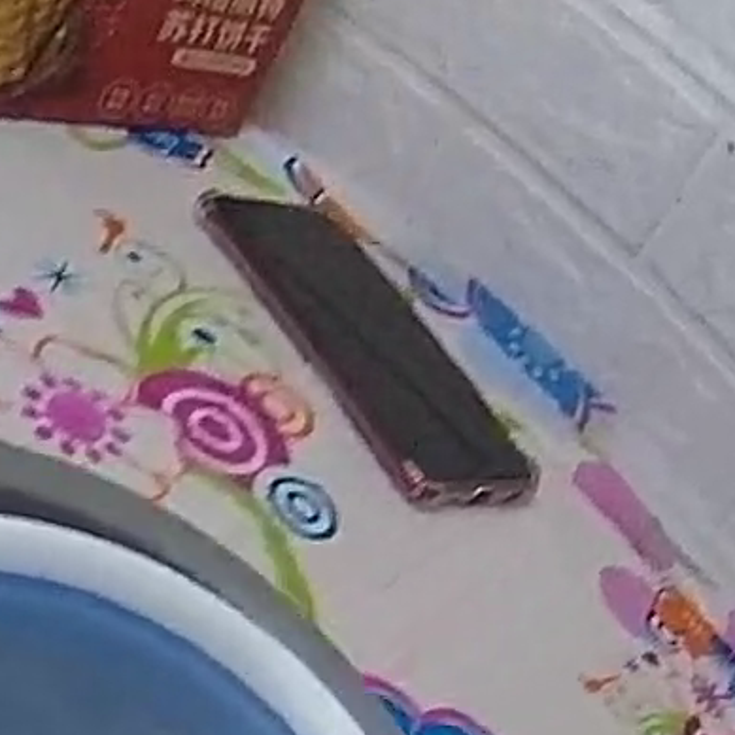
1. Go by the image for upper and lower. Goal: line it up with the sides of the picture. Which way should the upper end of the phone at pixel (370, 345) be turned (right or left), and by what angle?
turn it 39 degrees right
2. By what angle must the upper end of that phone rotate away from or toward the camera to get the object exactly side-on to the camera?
turn it 30 degrees toward the camera
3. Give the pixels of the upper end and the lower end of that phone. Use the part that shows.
(225, 174) and (504, 523)
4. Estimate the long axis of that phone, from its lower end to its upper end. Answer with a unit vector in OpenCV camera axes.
x=-0.56, y=-0.68, z=0.48
